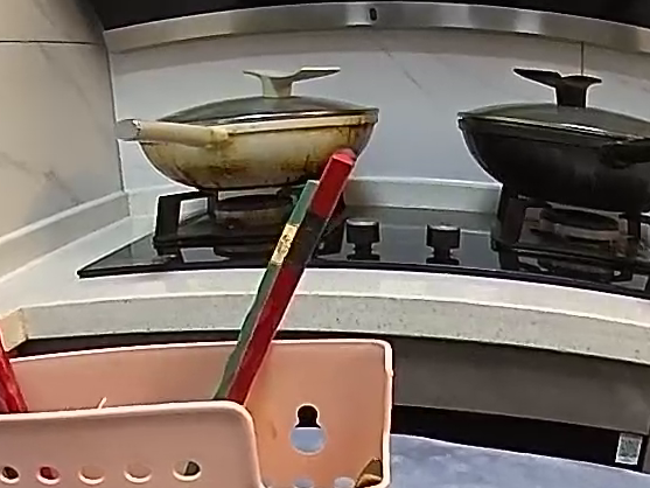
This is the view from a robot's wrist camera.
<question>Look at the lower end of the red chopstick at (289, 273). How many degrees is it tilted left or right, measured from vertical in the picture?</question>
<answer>25° left</answer>
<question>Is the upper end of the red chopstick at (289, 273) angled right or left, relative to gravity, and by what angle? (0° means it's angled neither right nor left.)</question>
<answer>24° right</answer>
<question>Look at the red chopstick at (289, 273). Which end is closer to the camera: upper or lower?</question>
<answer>the upper end</answer>
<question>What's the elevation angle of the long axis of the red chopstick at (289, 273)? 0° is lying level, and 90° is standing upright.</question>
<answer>64°</answer>
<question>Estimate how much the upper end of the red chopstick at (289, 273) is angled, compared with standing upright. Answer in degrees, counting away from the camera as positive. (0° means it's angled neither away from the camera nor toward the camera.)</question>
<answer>-11</answer>
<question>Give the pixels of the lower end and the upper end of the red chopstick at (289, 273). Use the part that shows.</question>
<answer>(233, 400) and (349, 149)</answer>
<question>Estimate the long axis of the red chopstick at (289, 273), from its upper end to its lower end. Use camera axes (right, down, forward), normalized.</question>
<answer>[-0.40, 0.86, 0.33]</answer>
